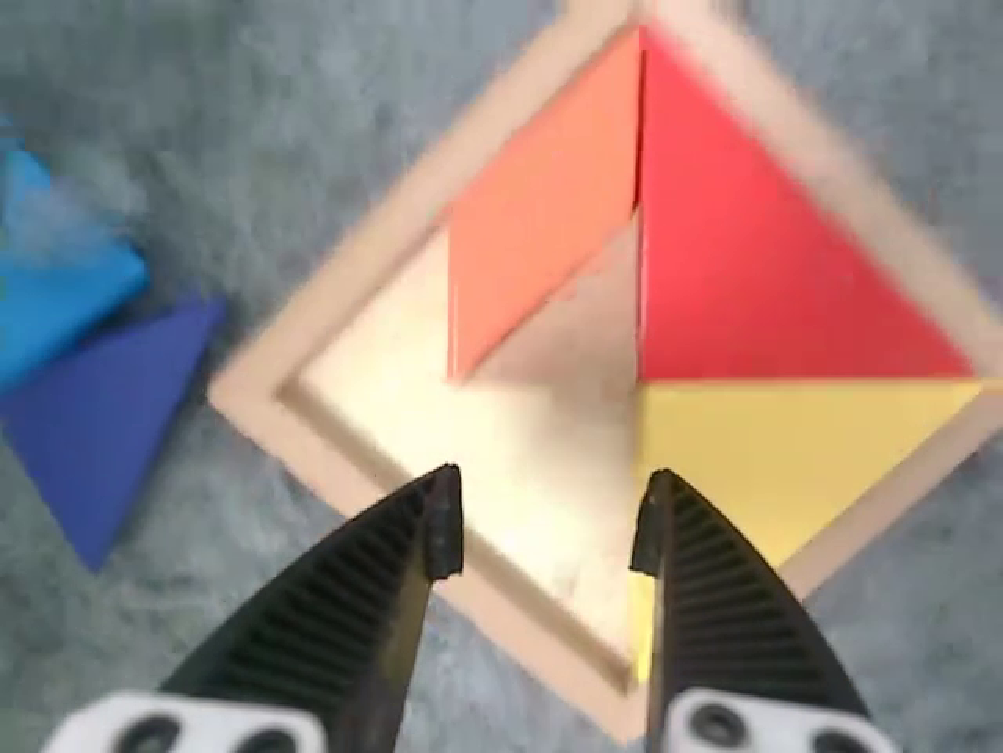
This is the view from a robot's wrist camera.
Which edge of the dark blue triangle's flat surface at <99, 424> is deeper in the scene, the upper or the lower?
lower
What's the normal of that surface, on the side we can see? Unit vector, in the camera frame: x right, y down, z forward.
(0.05, 0.21, -0.98)
